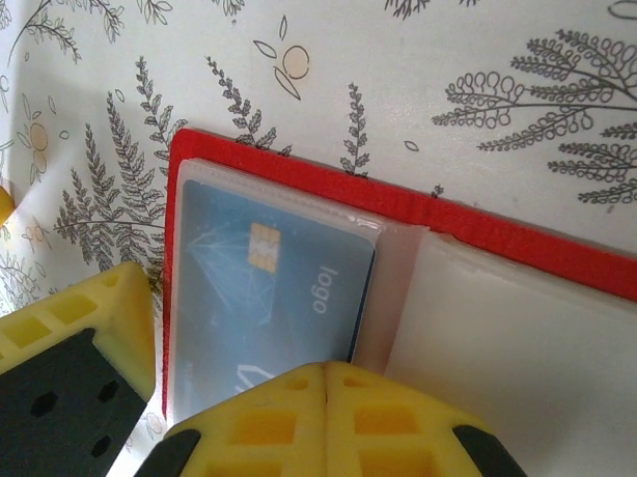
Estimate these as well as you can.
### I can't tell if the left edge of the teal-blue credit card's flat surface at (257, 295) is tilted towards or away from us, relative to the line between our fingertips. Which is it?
away from us

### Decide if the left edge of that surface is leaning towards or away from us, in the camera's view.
away from us

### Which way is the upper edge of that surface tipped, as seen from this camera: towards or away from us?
towards us

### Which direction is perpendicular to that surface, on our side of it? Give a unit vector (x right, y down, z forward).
[-0.52, 0.23, -0.82]

